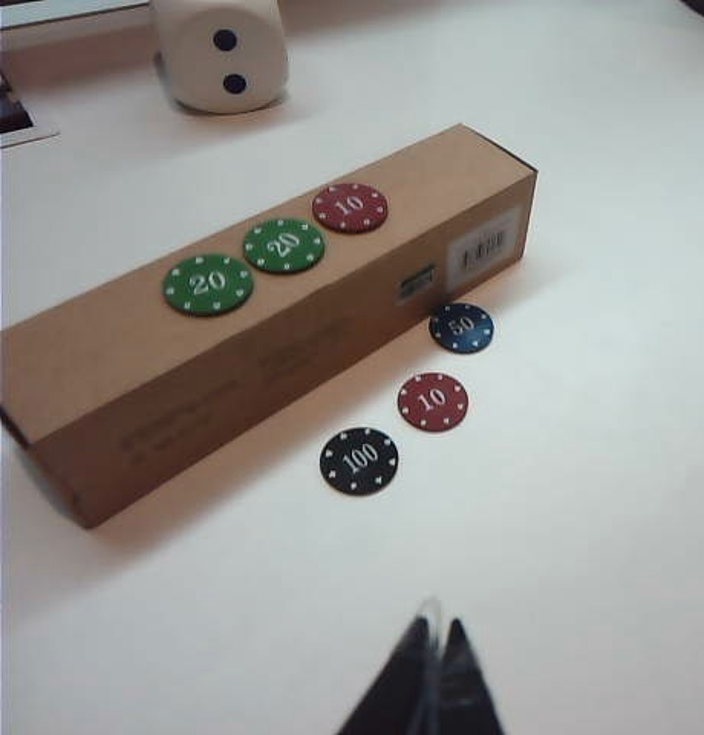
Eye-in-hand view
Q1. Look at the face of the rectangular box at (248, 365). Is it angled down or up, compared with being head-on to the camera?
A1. down

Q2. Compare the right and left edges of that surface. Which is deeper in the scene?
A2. the right edge

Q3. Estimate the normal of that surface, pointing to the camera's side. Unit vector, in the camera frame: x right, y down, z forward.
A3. [0.62, 0.56, -0.55]

